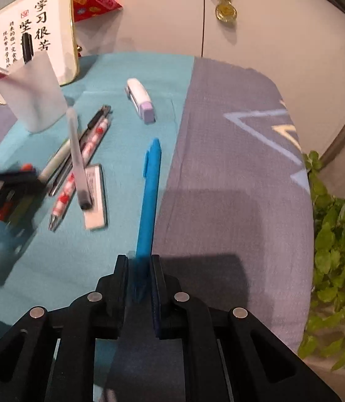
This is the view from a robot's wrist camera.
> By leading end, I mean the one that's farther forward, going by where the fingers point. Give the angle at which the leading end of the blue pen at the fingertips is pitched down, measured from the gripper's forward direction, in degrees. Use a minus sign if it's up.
-52
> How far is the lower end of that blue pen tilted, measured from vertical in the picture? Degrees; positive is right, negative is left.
-7
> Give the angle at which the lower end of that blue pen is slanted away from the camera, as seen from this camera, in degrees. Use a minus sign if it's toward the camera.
-25
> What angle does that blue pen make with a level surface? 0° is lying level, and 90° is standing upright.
0 deg.
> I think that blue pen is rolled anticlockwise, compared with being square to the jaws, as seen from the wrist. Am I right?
No.
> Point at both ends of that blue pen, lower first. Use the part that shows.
x=137, y=301 and x=156, y=138
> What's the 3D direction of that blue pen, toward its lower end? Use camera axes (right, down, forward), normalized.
x=-0.05, y=0.89, z=-0.46
